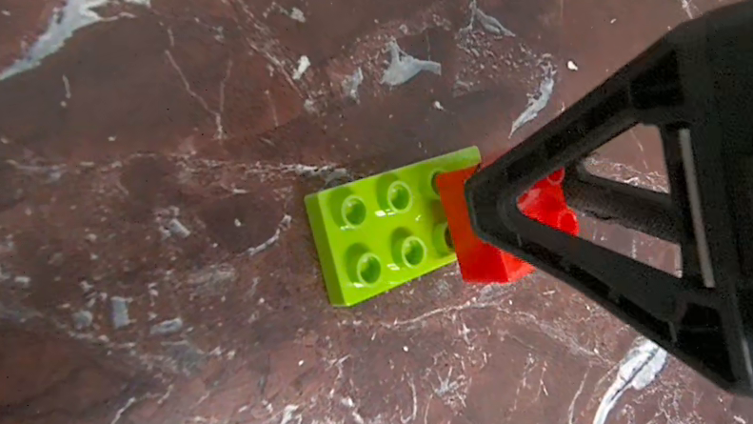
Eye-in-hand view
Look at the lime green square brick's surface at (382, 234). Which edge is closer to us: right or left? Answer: The left edge
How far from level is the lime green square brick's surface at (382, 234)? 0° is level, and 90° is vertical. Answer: 7°
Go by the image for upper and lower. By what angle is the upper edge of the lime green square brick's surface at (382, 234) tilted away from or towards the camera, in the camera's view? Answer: 3° away from the camera
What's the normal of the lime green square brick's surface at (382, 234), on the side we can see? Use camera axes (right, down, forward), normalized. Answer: (0.43, -0.08, -0.90)
